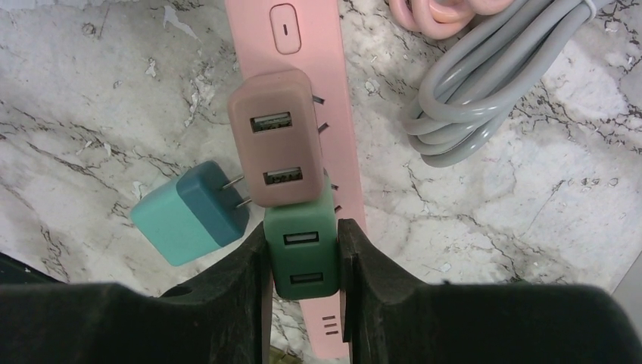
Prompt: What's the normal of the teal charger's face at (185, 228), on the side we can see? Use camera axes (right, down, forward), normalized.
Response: x=0.01, y=0.42, z=-0.91

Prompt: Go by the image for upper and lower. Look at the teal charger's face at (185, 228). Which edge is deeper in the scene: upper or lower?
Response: Lower

